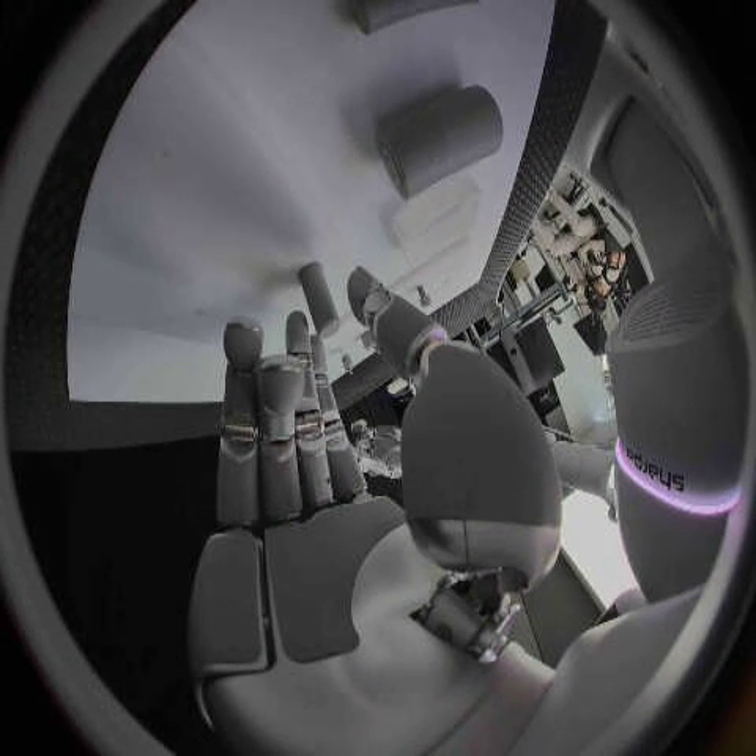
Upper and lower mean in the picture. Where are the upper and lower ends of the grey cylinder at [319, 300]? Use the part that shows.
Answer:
[307, 265] and [331, 334]
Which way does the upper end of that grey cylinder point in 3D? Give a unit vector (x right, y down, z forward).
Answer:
(-0.44, -0.87, 0.20)
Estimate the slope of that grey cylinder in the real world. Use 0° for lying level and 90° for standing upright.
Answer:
88°.
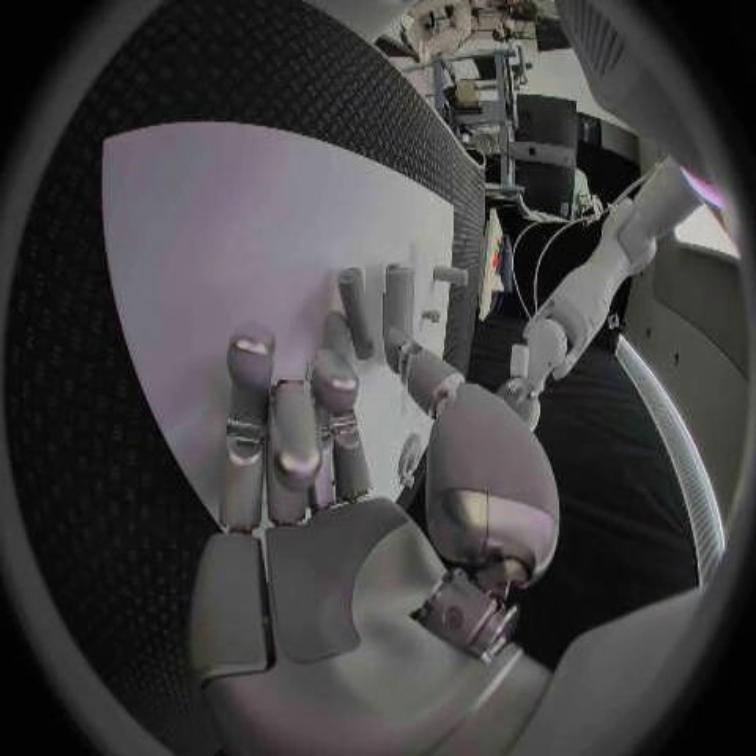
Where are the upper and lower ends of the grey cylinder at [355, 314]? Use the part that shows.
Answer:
[346, 269] and [365, 359]
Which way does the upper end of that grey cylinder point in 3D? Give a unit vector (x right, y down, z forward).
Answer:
(-0.15, -0.67, -0.73)
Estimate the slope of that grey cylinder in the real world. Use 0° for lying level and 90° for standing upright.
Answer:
4°.
